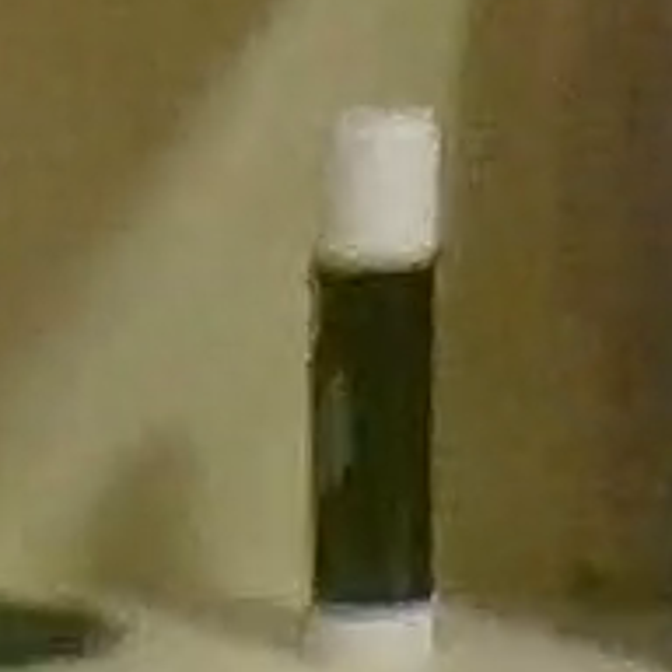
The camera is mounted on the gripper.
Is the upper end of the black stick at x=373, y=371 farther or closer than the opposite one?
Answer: Closer.
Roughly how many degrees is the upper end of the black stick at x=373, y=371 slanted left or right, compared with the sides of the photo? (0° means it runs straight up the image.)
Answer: Right by 3°.
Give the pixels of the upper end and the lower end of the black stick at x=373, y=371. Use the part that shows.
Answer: x=387, y=107 and x=362, y=638
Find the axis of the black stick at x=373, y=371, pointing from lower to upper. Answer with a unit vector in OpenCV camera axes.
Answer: x=0.03, y=-0.99, z=-0.16
